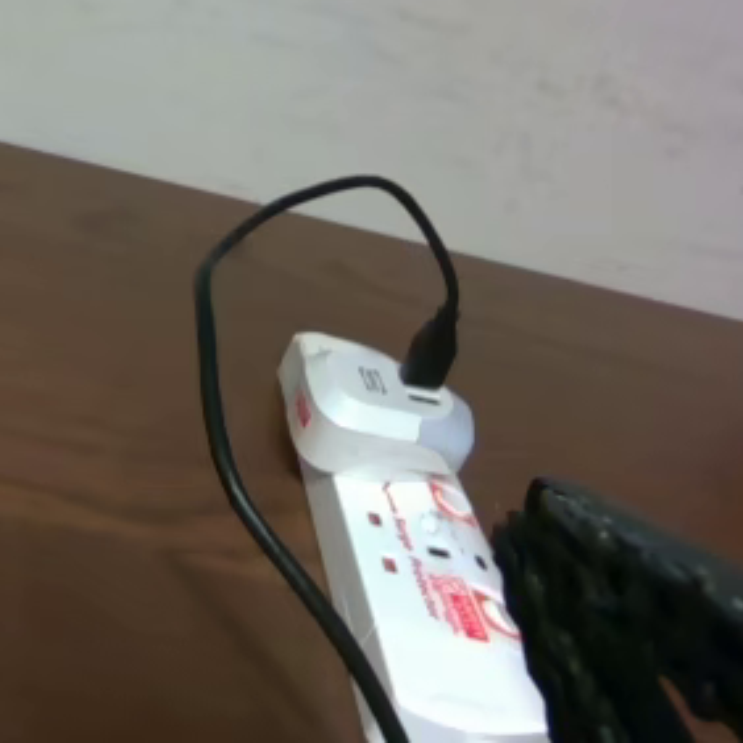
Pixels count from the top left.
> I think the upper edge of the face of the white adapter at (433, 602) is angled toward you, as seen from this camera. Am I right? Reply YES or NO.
NO
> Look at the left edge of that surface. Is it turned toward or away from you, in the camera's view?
Toward me.
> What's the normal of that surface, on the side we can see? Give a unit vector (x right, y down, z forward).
[0.37, -0.79, -0.49]
